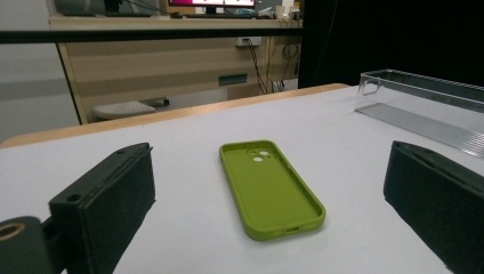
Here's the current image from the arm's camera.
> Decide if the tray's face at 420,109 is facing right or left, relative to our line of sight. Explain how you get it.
Normal (right, down, forward): (-0.83, 0.25, -0.50)
Result: Left
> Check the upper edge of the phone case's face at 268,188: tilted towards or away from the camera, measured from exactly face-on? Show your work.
Normal (right, down, forward): (-0.01, -0.88, -0.47)
Result: Away from the camera
